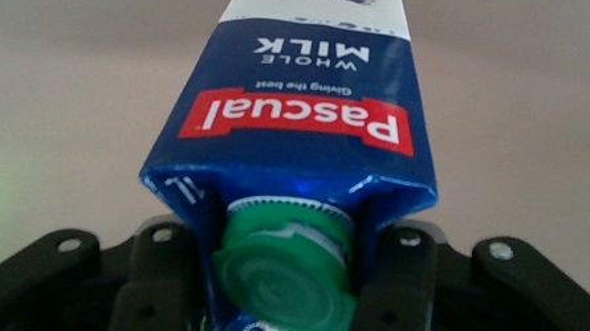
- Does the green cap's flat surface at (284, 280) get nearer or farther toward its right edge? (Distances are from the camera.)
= Nearer.
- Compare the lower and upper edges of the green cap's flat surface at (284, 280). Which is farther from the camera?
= Lower.
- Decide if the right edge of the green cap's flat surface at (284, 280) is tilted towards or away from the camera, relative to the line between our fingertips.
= Towards.
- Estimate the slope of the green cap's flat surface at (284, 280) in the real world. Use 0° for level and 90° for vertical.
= 8 degrees.
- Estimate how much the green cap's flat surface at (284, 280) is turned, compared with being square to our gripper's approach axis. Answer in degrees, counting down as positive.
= 22
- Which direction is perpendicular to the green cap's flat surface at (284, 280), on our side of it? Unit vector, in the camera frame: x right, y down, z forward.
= [-0.21, 0.67, -0.71]
